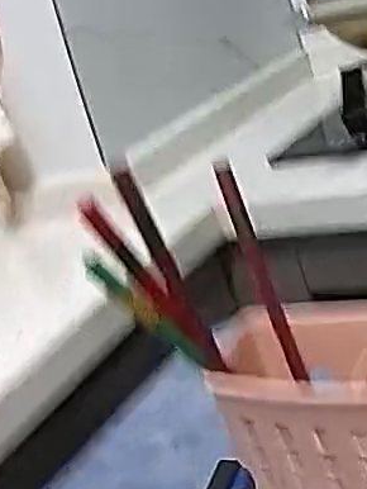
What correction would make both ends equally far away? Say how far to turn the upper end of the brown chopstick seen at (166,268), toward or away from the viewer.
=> turn it 17 degrees away from the viewer
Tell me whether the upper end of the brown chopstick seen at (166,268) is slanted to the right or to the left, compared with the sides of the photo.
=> to the left
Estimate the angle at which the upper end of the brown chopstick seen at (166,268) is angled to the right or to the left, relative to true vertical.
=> 5 degrees to the left
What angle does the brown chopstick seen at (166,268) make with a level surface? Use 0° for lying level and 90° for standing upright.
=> 83 degrees
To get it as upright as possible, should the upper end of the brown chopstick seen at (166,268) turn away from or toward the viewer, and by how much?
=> turn it 5 degrees toward the viewer
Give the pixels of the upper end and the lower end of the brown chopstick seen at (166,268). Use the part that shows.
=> (119,165) and (216,371)
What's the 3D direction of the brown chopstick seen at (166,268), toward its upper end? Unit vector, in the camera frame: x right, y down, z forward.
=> [-0.41, -0.87, -0.26]
